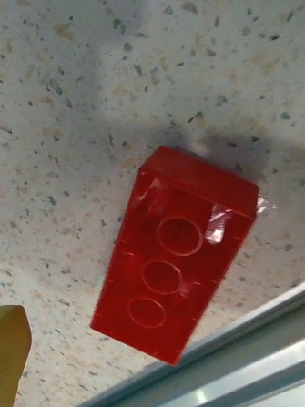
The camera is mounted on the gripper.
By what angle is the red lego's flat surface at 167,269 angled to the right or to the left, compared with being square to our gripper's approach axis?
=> left by 14°
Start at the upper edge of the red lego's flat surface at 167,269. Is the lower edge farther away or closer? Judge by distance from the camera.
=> farther away
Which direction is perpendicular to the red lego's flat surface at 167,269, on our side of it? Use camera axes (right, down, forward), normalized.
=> [-0.32, 0.44, -0.84]
